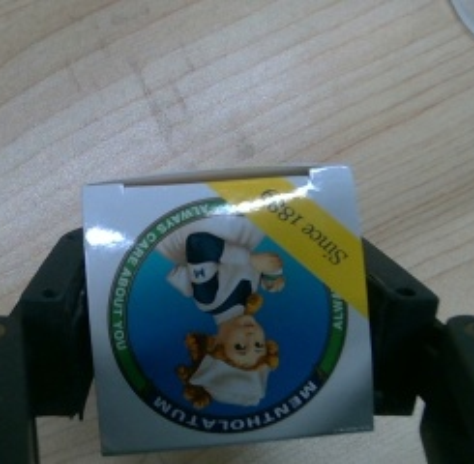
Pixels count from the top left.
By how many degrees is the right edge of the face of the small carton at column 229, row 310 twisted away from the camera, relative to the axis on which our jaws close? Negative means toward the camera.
1
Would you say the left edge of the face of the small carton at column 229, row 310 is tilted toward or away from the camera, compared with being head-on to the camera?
toward the camera
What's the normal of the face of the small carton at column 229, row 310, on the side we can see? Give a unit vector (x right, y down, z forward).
[0.19, 0.00, -0.98]
